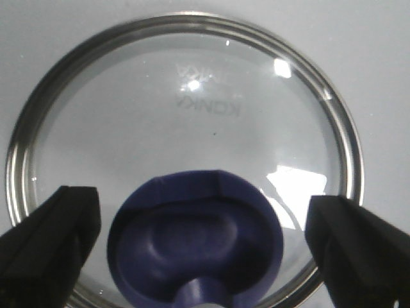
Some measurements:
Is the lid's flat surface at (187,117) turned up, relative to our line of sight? No
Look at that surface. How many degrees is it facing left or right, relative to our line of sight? 1 deg right
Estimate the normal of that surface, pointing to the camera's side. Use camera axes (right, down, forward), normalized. x=0.07, y=0.26, z=-0.96
